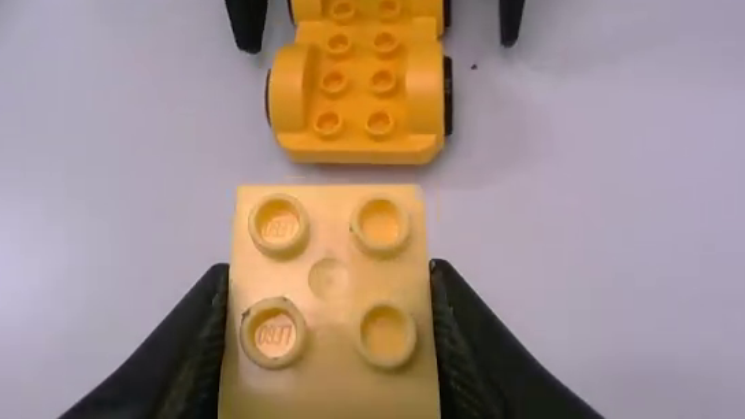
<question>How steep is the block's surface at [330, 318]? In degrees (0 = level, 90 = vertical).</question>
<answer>7 degrees.</answer>
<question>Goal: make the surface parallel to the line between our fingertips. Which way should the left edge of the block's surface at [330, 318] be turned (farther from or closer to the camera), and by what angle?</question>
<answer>Turn it closer to the camera by 4 degrees.</answer>
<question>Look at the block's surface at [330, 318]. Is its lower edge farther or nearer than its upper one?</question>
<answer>Nearer.</answer>
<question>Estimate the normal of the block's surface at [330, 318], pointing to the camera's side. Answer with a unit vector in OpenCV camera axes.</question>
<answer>x=0.00, y=-0.32, z=-0.95</answer>
